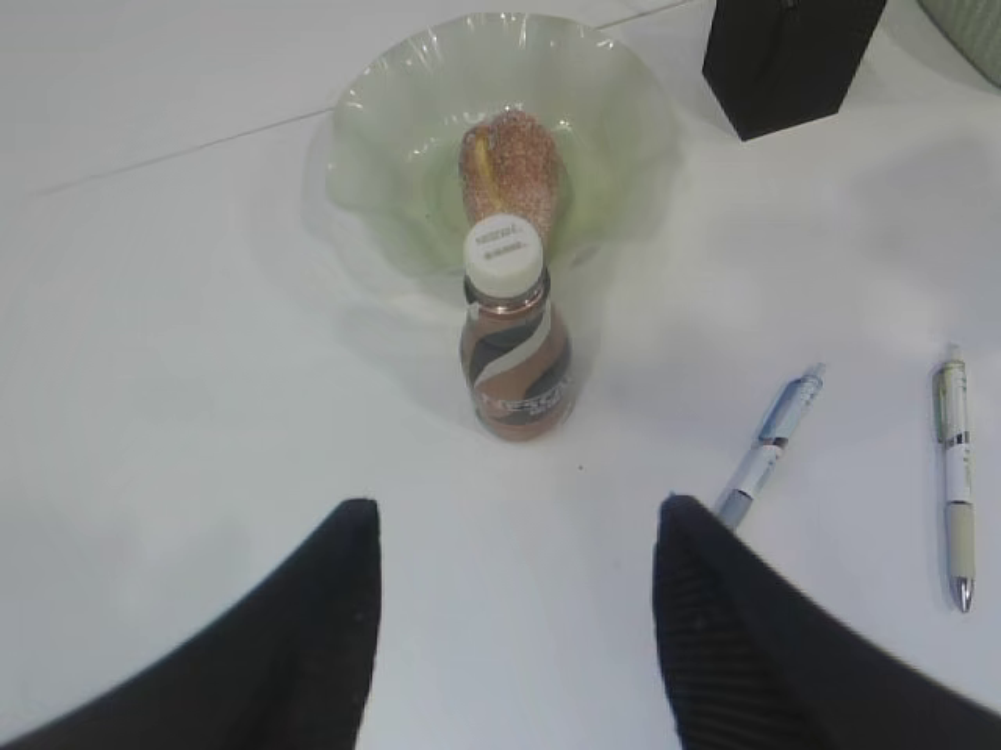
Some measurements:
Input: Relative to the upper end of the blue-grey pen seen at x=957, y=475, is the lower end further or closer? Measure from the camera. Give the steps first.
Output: Ends: lower x=965, y=612; upper x=948, y=346
Axis, upper to lower (right, down, forward): [-0.20, 0.88, -0.42]
Result: Closer.
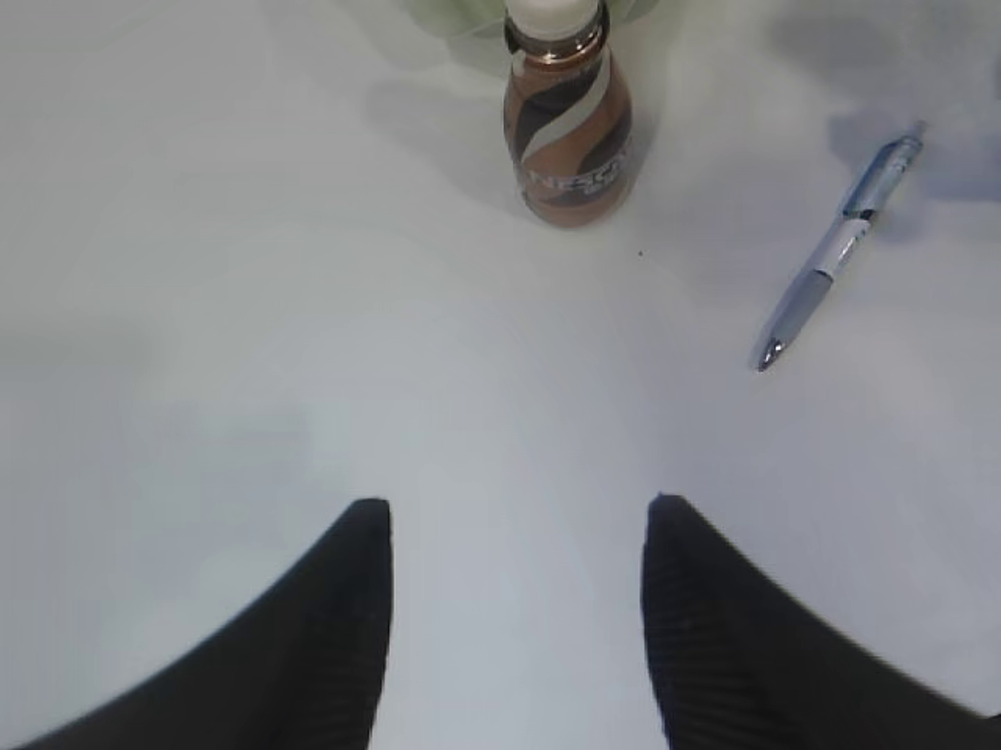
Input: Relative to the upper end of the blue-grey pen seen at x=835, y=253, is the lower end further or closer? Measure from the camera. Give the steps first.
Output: Ends: lower x=760, y=371; upper x=918, y=120
Axis, upper to lower (right, down, forward): [-0.55, 0.83, -0.08]
Result: Closer.
